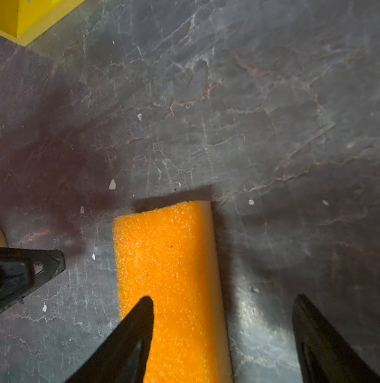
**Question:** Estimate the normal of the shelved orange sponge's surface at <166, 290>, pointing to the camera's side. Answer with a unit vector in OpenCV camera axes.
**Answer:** (-0.61, -0.05, -0.79)

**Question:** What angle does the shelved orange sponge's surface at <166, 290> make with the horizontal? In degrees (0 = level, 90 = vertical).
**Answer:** 1 degree

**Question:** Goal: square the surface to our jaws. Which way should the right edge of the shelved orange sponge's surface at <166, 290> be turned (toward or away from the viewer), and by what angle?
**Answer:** turn it away from the viewer by 30 degrees

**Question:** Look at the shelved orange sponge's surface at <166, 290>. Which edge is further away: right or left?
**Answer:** the left edge

